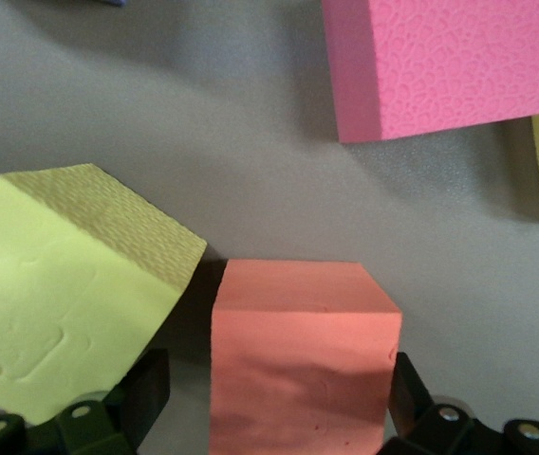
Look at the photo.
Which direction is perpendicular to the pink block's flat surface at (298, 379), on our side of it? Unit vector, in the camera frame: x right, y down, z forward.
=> x=0.04, y=0.21, z=-0.98
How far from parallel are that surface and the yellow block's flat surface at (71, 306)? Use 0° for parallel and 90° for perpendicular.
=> 2 degrees
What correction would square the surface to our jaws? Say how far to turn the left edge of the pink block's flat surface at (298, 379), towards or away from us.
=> turn it away from us by 7 degrees
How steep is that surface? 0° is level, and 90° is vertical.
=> 2 degrees
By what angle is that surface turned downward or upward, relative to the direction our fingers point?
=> downward by 8 degrees
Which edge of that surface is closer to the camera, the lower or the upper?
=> the upper edge
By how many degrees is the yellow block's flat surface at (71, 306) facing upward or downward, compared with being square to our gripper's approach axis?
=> downward by 5 degrees
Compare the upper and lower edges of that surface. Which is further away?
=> the lower edge
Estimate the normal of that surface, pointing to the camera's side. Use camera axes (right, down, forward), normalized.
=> x=0.05, y=0.17, z=-0.99
